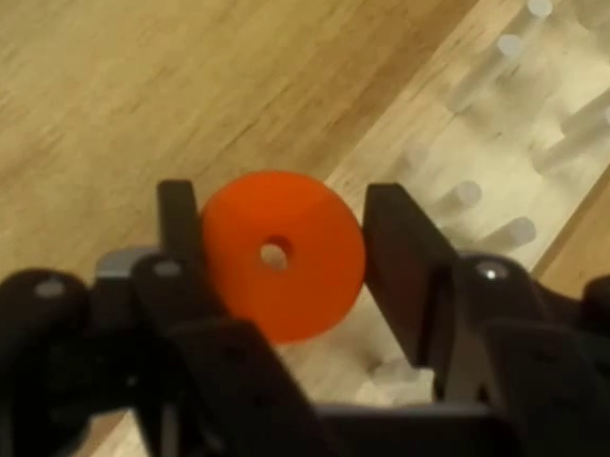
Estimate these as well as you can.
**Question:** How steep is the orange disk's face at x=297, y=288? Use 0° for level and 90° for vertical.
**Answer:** 5 deg

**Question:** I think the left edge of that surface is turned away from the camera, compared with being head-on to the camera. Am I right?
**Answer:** no

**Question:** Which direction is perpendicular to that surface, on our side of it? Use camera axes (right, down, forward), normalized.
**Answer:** x=0.18, y=-0.17, z=-0.97

